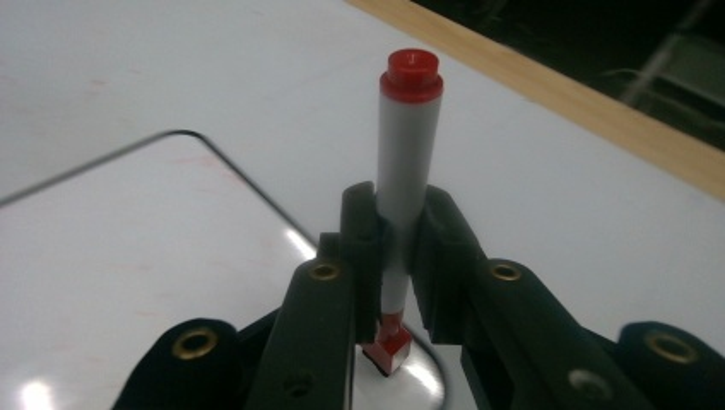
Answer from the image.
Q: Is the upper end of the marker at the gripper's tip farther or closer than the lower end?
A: closer
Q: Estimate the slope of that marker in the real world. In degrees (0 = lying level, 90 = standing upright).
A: 76 degrees
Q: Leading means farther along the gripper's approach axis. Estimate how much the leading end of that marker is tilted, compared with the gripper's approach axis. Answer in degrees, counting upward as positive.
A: -70
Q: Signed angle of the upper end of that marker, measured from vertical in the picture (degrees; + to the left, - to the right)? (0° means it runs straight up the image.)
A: -4
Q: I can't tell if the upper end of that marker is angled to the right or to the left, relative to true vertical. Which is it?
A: to the left
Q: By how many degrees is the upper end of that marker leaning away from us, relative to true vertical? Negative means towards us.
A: 10
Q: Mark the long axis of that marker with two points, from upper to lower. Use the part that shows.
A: (411, 50) and (388, 373)
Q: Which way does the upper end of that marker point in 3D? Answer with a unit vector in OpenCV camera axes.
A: x=-0.01, y=-0.79, z=-0.61
